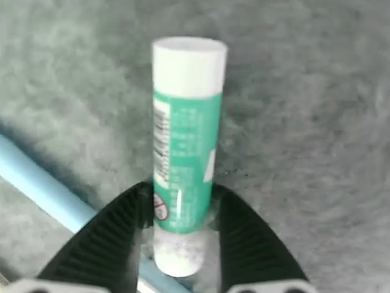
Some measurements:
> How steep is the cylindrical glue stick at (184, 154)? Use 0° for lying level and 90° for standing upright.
1 degree.
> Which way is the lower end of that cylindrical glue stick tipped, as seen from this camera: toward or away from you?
Away.
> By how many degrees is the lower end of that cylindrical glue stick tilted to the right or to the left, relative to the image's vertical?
3 degrees left.
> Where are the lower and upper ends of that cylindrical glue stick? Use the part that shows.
(179, 276) and (189, 37)
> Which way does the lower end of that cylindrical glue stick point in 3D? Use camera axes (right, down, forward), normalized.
(-0.05, 0.85, 0.52)
